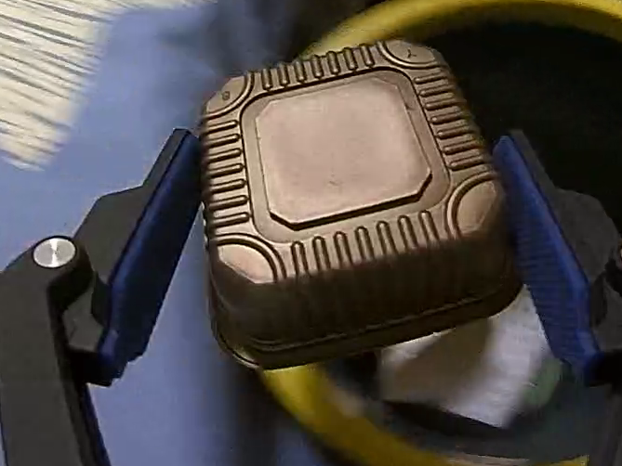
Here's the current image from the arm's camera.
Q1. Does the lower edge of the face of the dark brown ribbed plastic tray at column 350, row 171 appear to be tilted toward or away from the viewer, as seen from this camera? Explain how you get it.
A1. Normal (right, down, forward): [-0.10, -0.44, -0.89]
Result: Toward.

